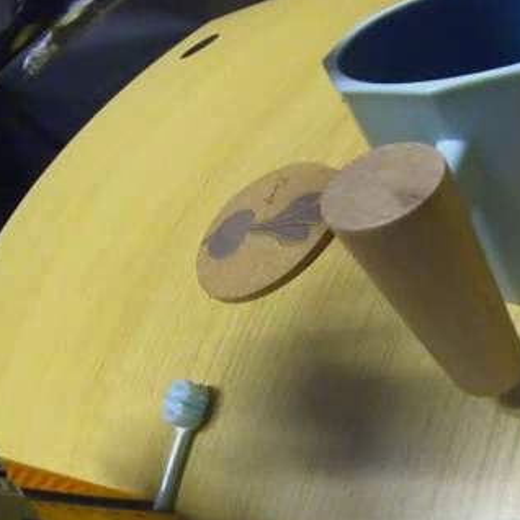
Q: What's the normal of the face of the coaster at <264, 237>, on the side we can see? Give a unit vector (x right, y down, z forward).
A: x=-0.58, y=-0.51, z=-0.63
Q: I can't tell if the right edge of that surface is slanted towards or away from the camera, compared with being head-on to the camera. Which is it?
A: Towards the camera.
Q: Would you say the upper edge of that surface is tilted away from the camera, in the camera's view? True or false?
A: True.
